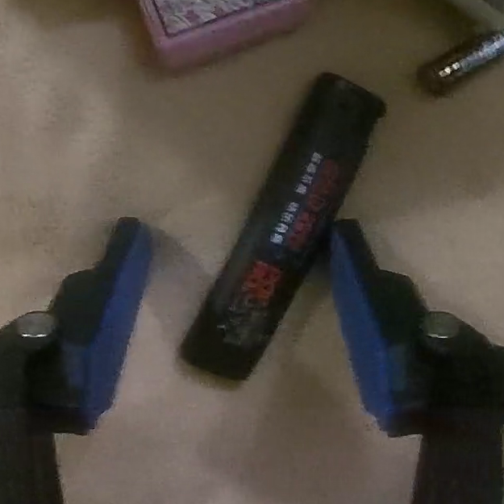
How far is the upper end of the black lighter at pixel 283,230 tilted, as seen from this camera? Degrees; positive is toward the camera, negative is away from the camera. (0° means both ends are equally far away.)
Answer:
1
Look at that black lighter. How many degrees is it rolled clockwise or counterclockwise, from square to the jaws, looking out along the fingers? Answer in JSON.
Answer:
{"direction": "clockwise", "degrees": 29}
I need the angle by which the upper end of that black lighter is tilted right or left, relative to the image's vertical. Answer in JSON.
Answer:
{"direction": "right", "degrees": 27}
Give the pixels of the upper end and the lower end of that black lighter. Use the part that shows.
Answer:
353,81 and 206,374
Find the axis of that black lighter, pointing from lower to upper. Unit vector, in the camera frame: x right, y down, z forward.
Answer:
(0.45, -0.89, -0.08)
